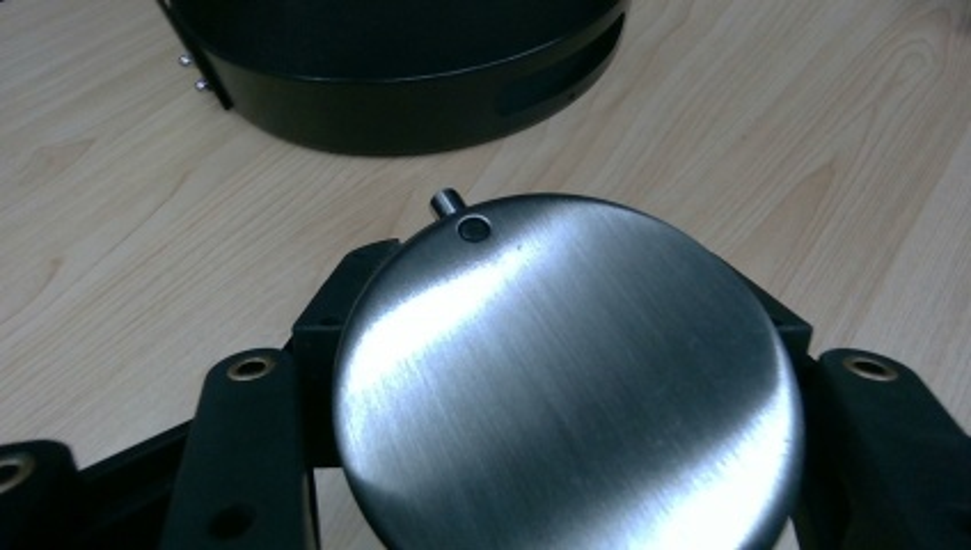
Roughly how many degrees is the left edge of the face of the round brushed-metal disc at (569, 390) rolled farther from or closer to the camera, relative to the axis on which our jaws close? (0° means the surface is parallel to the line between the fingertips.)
farther from the camera by 2°
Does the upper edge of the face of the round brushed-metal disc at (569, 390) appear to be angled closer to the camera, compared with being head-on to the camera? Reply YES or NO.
NO
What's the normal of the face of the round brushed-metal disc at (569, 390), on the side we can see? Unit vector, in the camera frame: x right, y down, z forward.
x=-0.04, y=-0.53, z=-0.85
